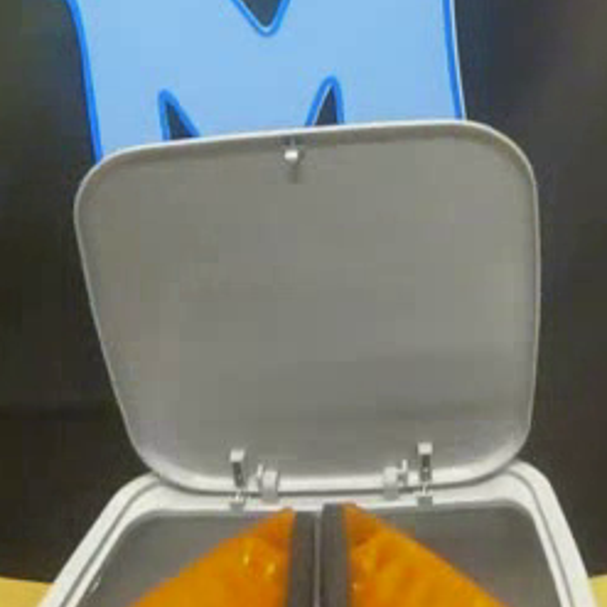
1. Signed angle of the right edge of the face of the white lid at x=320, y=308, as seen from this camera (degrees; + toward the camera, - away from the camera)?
3
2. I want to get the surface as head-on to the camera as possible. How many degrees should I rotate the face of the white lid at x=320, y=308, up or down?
turn it 24 degrees up
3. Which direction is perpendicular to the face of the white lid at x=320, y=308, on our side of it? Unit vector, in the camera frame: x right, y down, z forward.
(-0.06, 0.40, -0.91)
